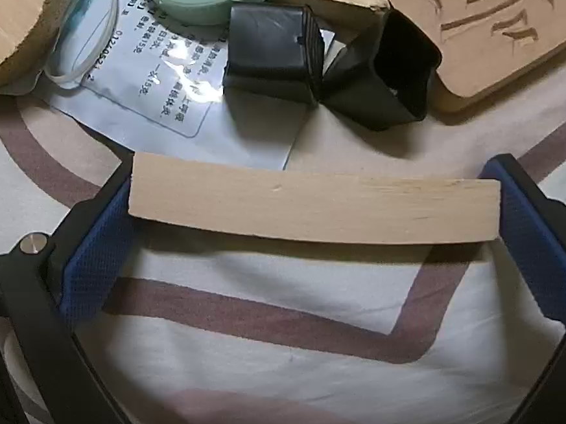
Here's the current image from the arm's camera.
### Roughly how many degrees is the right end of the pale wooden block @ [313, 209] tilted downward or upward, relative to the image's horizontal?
5° downward

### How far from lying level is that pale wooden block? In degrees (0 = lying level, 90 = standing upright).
0°

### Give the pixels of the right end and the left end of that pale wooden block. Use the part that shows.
[499, 214] and [129, 181]

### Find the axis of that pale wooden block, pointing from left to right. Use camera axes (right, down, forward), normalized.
[0.99, 0.11, 0.00]

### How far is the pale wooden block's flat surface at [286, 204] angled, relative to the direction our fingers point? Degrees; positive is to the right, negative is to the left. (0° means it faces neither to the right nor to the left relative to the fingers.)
4

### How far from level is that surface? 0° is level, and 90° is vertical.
10°

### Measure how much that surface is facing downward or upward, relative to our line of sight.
2° downward

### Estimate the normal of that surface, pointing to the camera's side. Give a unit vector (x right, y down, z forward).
[-0.01, 0.05, -1.00]

